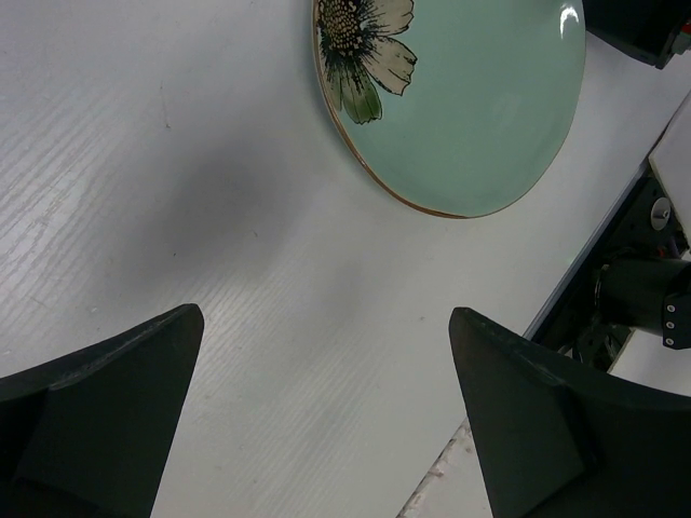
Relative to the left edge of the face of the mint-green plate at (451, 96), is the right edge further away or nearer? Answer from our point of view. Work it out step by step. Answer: Normal (right, down, forward): (0.43, 0.17, -0.88)
Result: Further away.
